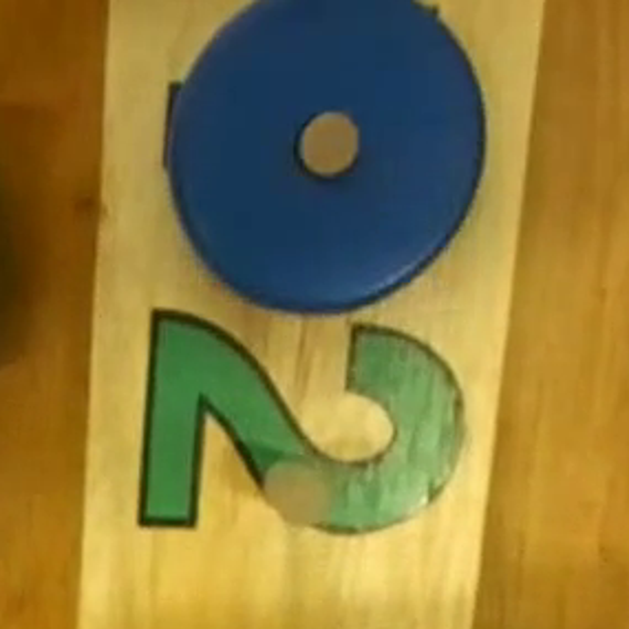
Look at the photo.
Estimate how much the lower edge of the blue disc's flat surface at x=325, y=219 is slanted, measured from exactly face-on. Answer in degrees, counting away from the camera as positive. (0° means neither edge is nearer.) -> 10
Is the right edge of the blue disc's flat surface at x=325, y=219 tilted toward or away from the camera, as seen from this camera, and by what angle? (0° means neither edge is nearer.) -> 6° away.
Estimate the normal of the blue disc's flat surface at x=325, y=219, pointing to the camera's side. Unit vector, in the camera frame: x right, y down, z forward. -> (0.09, 0.22, -0.97)
